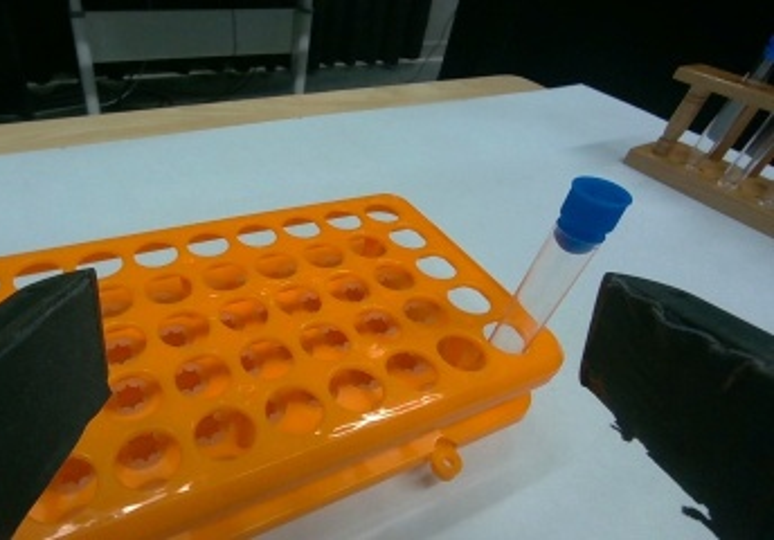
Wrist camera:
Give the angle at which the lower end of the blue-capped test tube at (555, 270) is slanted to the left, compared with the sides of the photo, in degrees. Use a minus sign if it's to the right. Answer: 32
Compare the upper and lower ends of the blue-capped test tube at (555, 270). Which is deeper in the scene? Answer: lower
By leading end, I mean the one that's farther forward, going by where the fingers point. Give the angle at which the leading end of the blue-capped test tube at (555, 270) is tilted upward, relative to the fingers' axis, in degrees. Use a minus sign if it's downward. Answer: -65
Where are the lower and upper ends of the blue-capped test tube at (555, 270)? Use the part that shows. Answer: (504, 351) and (611, 182)
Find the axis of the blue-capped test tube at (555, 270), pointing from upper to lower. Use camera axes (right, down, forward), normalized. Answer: [-0.23, 0.73, 0.64]
